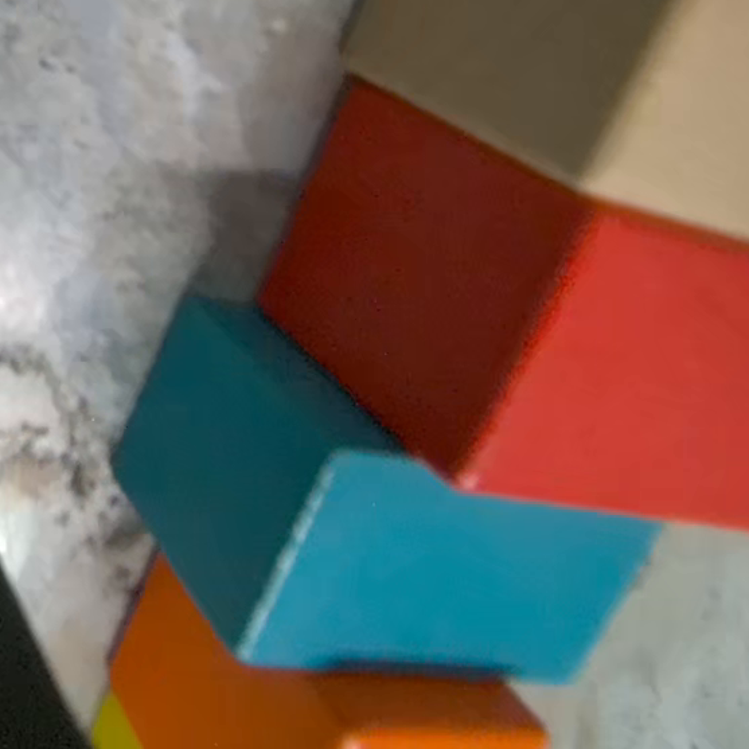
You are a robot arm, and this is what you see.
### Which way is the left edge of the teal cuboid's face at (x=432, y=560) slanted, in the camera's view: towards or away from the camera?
Towards

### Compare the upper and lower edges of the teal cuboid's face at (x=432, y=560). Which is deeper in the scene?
Lower

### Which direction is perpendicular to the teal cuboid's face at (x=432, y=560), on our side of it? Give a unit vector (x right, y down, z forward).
[0.61, 0.56, -0.56]

